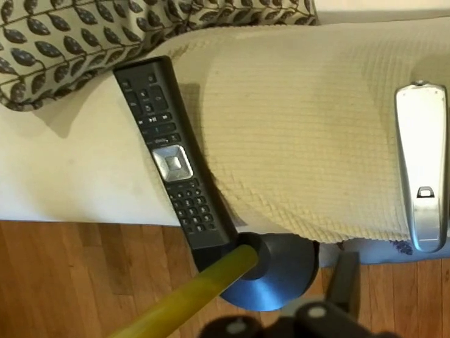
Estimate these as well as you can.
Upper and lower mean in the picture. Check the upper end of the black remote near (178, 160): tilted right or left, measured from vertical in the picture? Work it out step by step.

Ends: upper (138, 61); lower (214, 249)
Result: left

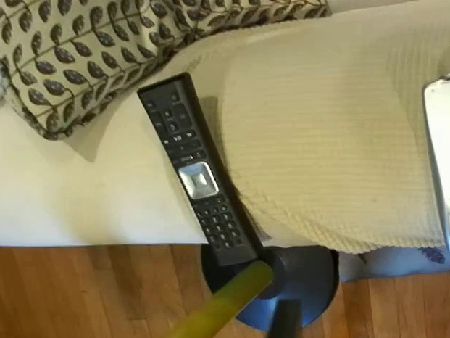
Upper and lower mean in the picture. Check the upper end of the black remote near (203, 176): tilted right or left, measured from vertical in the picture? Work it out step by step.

Ends: upper (162, 80); lower (242, 264)
Result: left

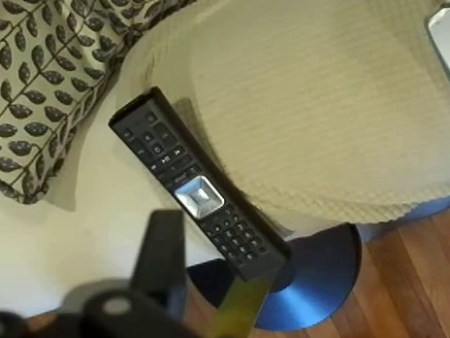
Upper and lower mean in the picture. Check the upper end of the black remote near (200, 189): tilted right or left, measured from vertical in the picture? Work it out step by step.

Ends: upper (129, 101); lower (272, 278)
Result: left

